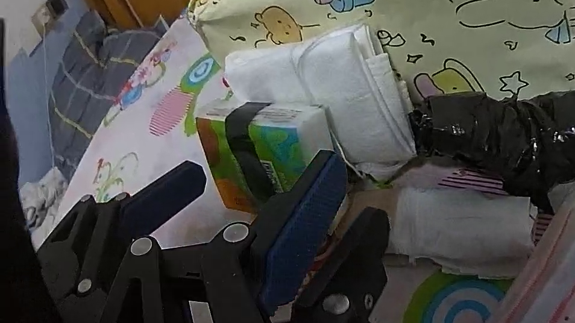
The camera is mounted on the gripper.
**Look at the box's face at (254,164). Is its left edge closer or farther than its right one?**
farther

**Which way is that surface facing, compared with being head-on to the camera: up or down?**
down

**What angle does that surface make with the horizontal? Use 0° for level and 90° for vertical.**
64°

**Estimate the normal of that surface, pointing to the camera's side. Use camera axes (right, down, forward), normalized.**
(-0.58, 0.52, -0.62)

